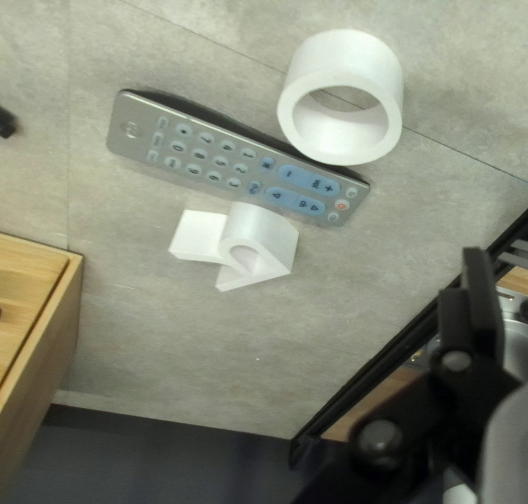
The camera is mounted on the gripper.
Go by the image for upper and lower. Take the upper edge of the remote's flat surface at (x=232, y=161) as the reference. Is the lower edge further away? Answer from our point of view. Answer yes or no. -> yes
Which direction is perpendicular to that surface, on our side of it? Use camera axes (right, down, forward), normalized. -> (-0.11, 0.78, -0.62)
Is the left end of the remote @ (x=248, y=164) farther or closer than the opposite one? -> closer
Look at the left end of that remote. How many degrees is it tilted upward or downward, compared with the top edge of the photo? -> upward by 22 deg
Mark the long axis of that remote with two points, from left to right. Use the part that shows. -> (x=111, y=109) and (x=361, y=210)
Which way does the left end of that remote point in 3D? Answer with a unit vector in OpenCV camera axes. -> (-0.93, -0.31, -0.21)
